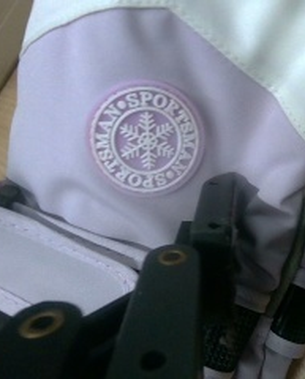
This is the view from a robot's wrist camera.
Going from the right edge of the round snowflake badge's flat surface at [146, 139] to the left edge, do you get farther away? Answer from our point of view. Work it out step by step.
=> Normal (right, down, forward): (-0.26, 0.22, -0.94)
Result: Yes
